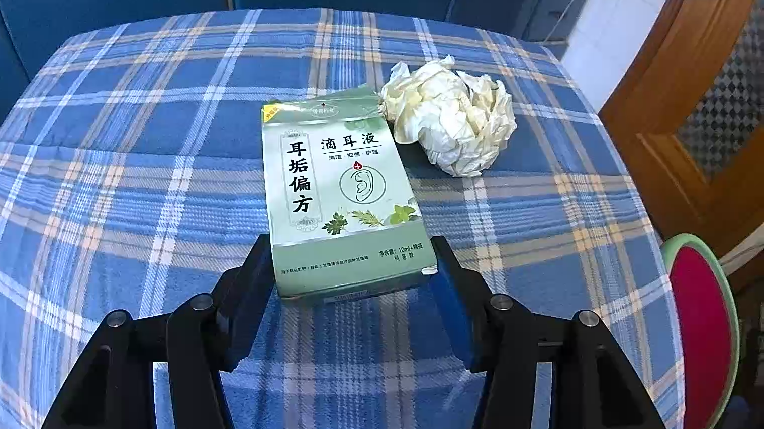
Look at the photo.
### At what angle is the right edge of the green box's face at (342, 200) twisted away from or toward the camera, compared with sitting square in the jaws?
2° away.

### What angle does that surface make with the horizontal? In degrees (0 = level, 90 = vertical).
3°.

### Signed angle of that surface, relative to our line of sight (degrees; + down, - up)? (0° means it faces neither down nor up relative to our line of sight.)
-30

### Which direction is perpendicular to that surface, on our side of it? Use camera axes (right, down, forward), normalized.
[0.12, -0.46, -0.88]

